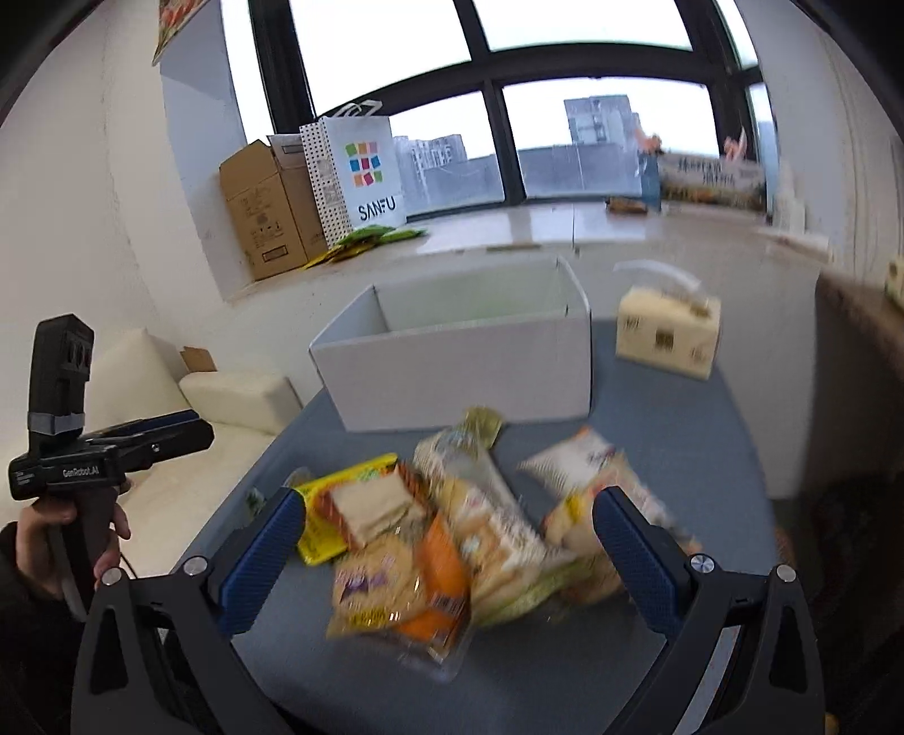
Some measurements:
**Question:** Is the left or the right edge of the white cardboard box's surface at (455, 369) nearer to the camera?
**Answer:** right

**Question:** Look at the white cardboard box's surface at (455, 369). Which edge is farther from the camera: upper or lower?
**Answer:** lower

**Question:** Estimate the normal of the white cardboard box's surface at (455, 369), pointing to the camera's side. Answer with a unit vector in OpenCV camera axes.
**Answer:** [-0.14, 0.53, -0.83]

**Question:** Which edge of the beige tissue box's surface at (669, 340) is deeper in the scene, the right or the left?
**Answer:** left

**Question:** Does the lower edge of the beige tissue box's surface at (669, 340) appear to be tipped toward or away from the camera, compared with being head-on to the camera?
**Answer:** away

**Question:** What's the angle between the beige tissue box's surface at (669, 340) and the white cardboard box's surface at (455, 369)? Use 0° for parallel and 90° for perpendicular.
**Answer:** 33°

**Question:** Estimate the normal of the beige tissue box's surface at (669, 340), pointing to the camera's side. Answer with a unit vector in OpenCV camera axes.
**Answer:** [-0.65, 0.50, -0.57]

